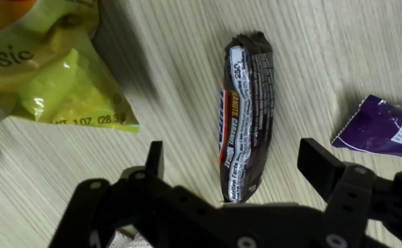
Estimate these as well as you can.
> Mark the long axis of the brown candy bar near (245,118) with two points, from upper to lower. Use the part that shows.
(252,31) and (238,204)
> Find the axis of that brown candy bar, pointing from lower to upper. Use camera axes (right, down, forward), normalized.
(0.03, -0.96, -0.28)
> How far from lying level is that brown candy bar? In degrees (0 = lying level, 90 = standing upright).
7 degrees
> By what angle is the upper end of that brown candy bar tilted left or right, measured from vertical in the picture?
right by 5 degrees
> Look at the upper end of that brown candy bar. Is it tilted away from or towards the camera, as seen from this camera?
towards the camera
